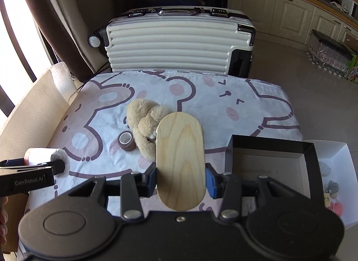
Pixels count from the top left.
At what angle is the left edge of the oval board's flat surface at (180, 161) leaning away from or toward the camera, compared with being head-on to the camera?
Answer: Away from the camera by 1 degree.
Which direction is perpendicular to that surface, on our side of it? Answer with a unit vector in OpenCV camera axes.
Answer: [-0.02, -0.24, -0.97]
